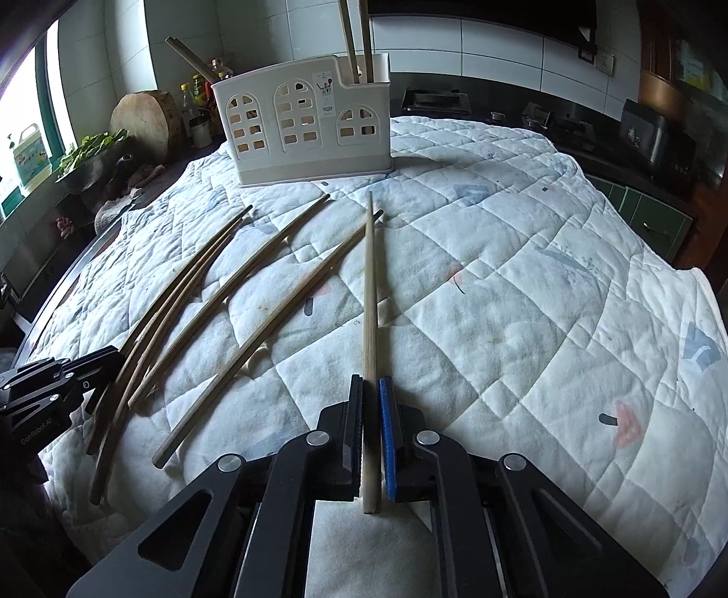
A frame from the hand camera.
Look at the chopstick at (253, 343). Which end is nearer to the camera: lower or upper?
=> Lower.
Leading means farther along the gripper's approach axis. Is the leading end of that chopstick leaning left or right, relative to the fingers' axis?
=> Right.
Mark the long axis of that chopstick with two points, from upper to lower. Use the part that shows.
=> (365, 227) and (155, 466)
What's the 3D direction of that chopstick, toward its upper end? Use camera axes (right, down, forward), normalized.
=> x=0.51, y=-0.65, z=0.57
